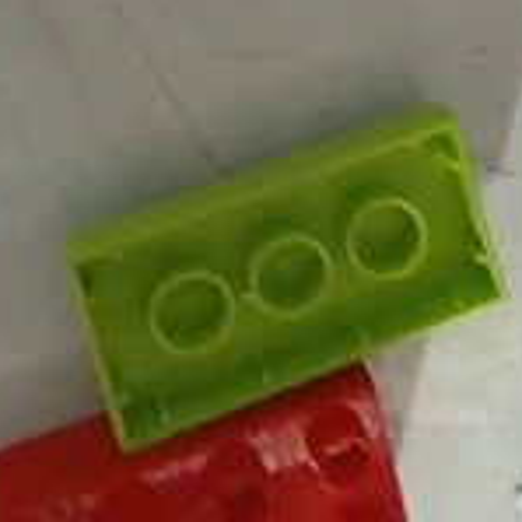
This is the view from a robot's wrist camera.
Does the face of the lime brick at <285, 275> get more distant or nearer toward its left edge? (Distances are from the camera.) nearer
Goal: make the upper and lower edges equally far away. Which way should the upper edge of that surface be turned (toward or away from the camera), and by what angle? turn it away from the camera by 18°
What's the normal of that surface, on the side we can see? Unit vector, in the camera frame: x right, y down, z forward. x=0.18, y=0.30, z=-0.94
